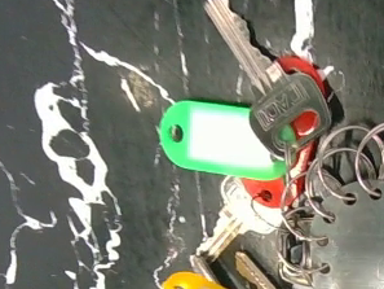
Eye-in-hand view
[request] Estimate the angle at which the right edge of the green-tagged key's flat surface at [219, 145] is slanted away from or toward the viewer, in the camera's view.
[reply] 30 degrees toward
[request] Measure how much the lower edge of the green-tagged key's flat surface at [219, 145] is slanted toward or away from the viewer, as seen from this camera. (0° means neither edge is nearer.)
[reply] 9 degrees away
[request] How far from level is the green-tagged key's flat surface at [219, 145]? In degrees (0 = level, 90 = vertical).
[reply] 5 degrees
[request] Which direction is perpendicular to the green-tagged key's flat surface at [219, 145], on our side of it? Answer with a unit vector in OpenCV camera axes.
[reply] (-0.53, 0.13, -0.84)
